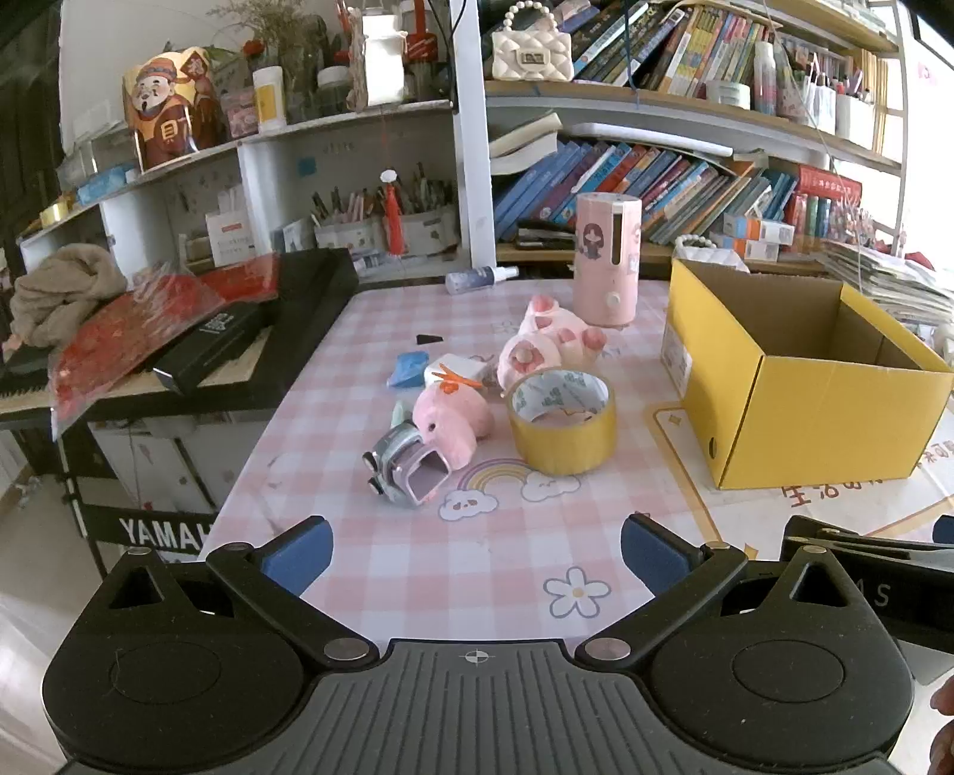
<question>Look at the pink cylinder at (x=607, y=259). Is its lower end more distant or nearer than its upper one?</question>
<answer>more distant</answer>
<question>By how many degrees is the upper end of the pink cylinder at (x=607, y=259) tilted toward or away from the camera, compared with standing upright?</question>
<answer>away by 1 degree</answer>
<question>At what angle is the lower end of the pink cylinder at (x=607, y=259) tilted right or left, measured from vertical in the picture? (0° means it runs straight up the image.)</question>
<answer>left by 7 degrees</answer>
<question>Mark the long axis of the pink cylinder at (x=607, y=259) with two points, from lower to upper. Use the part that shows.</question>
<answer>(x=598, y=326) and (x=614, y=193)</answer>
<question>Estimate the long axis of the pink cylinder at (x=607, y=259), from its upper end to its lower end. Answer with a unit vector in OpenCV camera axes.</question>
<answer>[0.00, 0.84, 0.54]</answer>
